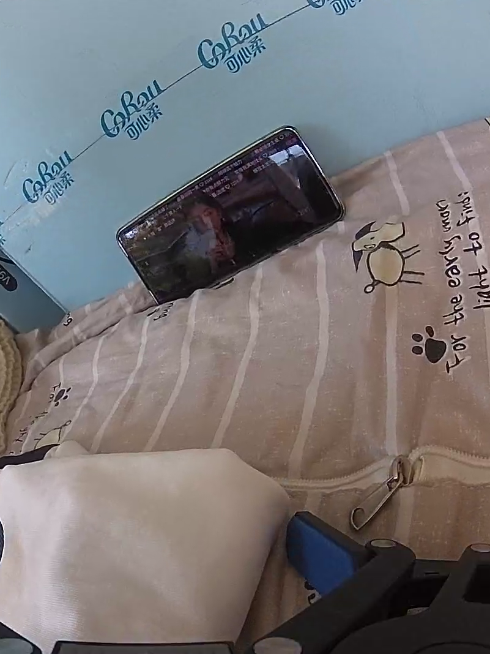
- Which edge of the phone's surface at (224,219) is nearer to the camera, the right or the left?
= The right edge
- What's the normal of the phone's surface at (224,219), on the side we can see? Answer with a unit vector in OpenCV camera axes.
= [-0.23, 0.22, -0.95]
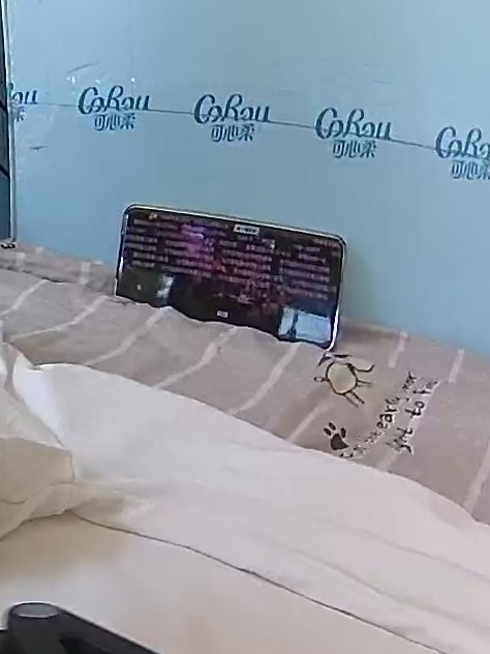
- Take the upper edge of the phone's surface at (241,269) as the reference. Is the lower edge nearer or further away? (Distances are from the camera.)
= Nearer
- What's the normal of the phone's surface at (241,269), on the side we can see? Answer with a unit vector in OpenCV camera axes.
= [-0.06, -0.20, -0.98]
